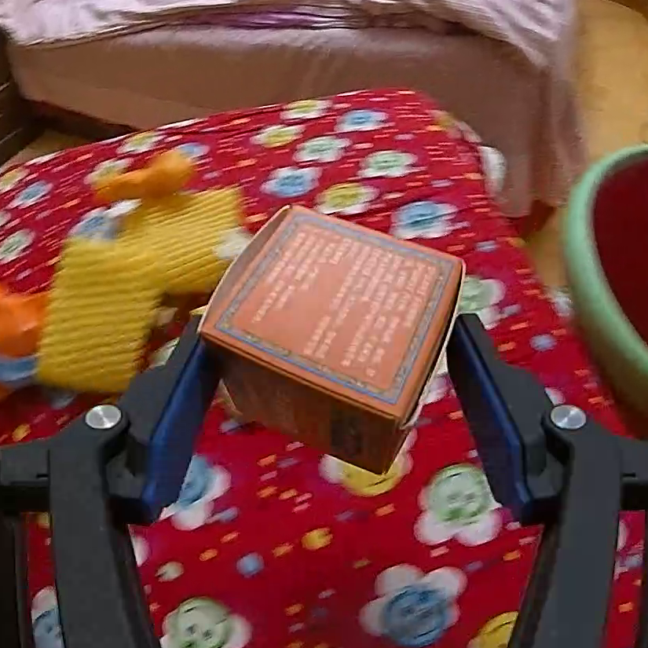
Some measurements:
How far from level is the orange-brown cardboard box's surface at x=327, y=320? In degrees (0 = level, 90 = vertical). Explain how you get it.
Normal (right, down, forward): (-0.03, -0.53, -0.85)
Up: (-0.13, -0.60, -0.79)
Result: 7 deg
